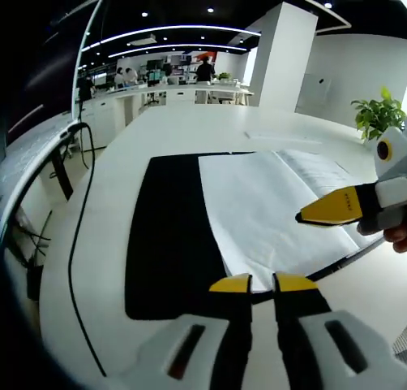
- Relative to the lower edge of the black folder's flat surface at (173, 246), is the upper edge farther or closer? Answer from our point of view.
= Farther
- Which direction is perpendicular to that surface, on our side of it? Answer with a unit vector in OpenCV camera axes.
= x=-0.03, y=-0.78, z=-0.63
